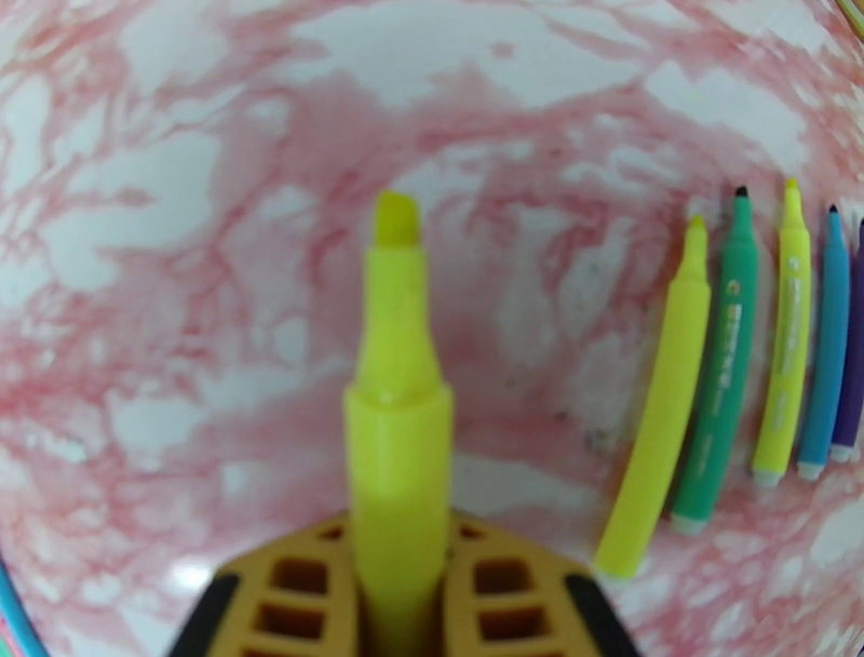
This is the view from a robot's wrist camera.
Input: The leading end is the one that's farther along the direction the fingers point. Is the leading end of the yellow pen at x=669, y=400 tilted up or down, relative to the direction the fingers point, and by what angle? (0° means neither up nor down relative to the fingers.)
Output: 56° up.
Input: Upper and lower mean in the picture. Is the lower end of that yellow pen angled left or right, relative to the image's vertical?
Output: Left.
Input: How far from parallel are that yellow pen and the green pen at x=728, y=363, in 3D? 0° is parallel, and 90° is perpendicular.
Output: 1°.
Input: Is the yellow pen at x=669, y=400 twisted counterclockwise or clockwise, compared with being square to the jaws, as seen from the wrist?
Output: Clockwise.
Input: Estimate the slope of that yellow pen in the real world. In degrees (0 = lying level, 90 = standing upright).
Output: 0°.
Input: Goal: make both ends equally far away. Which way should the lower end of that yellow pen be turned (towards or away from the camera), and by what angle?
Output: Turn it 4° away from the camera.
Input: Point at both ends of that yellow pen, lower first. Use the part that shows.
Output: x=609, y=575 and x=697, y=216
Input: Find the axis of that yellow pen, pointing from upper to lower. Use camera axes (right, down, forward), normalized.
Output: (-0.27, 0.96, -0.09)
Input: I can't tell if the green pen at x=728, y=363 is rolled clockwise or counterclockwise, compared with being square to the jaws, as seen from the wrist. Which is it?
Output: Clockwise.
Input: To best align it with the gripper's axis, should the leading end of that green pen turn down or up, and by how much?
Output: Turn it 56° down.
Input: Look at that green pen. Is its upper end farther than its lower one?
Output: Yes.
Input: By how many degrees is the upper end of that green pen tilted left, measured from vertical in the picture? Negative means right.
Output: -9
